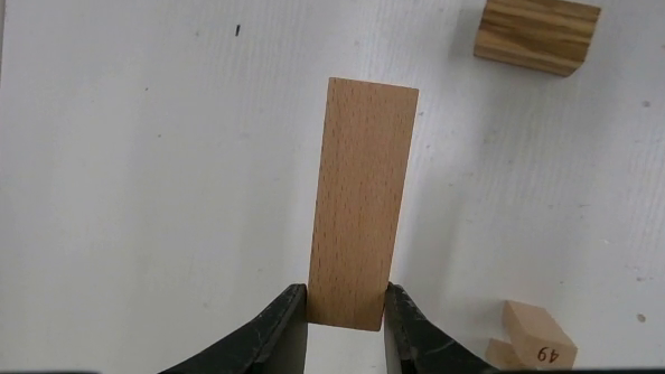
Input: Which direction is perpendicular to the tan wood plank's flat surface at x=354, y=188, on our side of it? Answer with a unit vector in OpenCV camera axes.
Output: (-0.13, 0.14, -0.98)
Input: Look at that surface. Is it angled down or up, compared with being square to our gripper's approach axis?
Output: Up.
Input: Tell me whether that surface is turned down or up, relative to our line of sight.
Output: Down.
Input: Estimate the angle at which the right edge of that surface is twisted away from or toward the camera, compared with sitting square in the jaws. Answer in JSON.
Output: {"direction": "toward", "degrees": 4}
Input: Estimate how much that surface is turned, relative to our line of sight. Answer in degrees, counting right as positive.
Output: -5
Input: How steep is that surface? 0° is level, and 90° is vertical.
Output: 12°.
